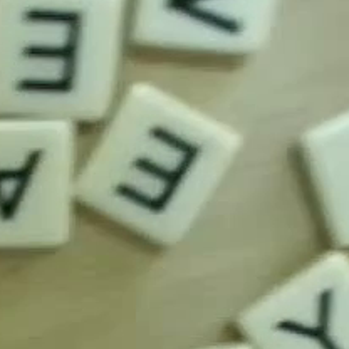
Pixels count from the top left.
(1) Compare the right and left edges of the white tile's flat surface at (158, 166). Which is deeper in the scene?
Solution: Right
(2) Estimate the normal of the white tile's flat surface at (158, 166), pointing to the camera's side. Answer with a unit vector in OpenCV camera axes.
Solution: [0.24, 0.21, -0.95]
